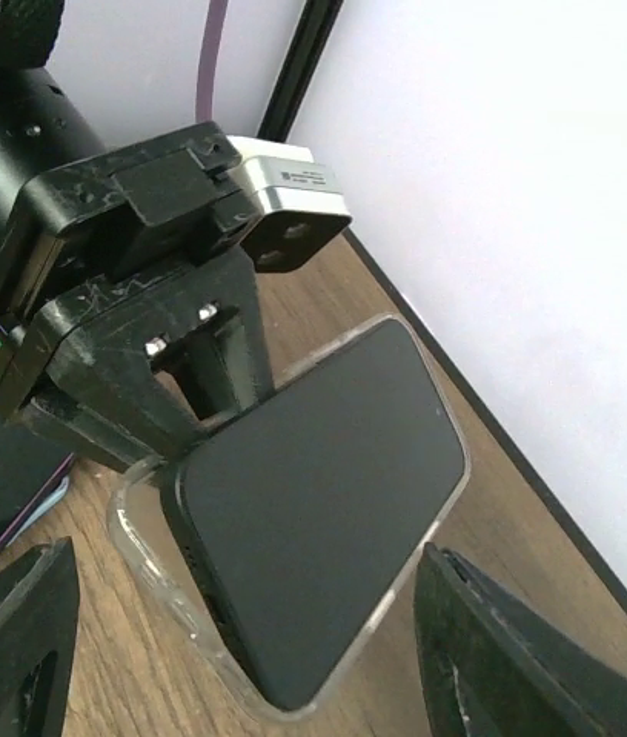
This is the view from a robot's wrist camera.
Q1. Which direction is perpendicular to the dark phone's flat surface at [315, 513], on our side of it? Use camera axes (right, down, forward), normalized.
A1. x=0.77, y=-0.28, z=-0.57

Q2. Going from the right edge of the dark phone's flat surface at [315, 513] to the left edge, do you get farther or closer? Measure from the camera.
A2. Closer.

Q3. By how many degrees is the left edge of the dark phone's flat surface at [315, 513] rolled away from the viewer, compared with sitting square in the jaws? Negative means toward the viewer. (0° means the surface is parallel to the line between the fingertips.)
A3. -46

